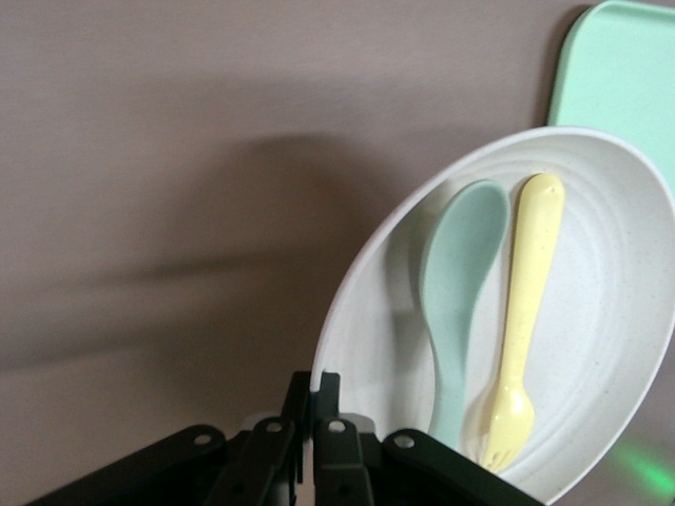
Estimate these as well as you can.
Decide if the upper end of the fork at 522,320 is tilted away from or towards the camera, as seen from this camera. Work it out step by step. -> Ends: upper 542,174; lower 500,474
Axis, lower to upper (right, down, forward): (0.00, -0.96, -0.27)
Result: towards
